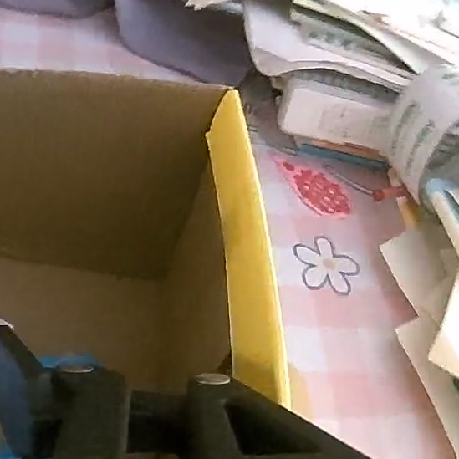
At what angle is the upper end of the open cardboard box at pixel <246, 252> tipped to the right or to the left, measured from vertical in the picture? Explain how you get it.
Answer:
Ends: upper <217, 94>; lower <260, 412>
Result: 8° left
